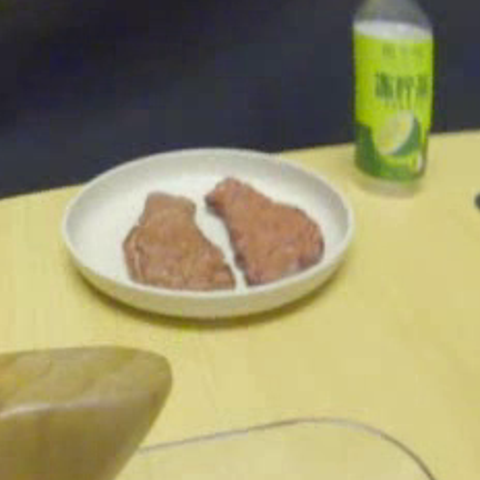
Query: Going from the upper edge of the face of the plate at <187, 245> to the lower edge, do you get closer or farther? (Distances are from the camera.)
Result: closer
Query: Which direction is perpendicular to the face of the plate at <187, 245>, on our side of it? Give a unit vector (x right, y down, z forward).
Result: x=-0.04, y=-0.82, z=-0.57
